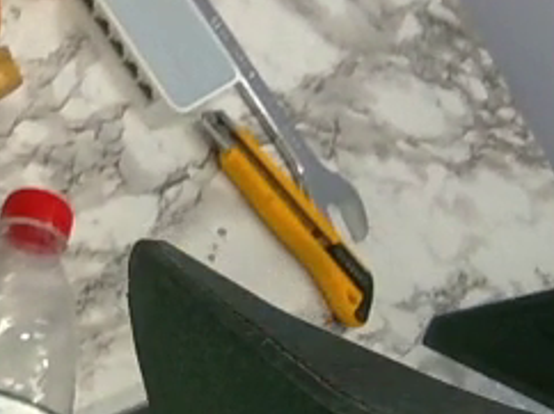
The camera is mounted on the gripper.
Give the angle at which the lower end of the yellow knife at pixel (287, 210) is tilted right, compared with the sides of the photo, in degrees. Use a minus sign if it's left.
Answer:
39
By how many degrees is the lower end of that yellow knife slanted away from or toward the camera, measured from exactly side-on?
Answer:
Away by 11°
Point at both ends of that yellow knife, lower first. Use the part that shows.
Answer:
(373, 317) and (207, 111)
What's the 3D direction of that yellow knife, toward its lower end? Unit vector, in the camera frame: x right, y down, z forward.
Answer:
x=0.59, y=0.79, z=0.19
